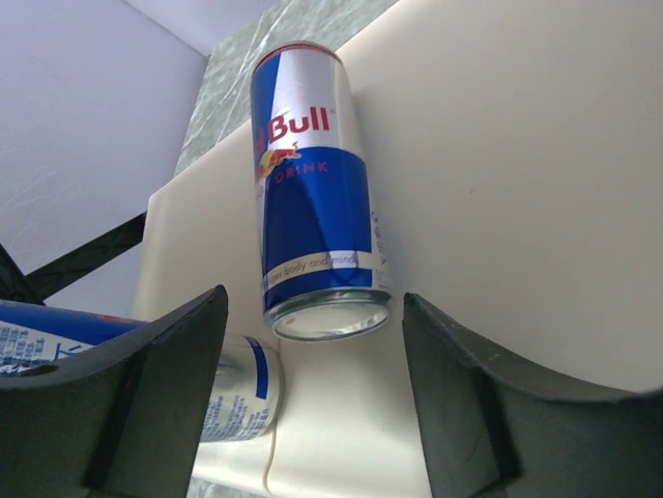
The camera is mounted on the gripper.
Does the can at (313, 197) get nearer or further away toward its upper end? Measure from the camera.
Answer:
further away
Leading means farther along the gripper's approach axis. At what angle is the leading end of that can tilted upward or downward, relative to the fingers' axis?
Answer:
up by 15 deg
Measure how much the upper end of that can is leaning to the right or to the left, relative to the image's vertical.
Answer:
left by 7 deg
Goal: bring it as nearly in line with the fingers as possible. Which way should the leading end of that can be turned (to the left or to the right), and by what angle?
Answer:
turn it right by 8 deg
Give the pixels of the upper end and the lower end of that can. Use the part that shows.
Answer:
(295, 41) and (329, 339)
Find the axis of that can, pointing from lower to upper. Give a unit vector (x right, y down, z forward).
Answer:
[-0.12, -0.90, 0.42]
